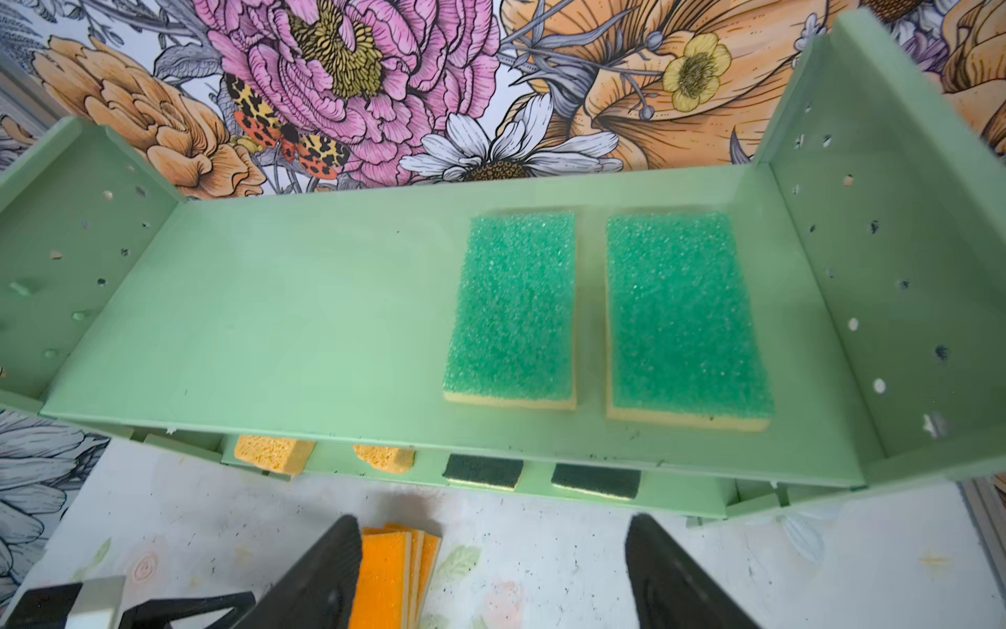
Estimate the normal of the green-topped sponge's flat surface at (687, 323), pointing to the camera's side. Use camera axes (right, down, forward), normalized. [-0.15, -0.53, -0.83]
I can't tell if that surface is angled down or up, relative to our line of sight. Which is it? Up
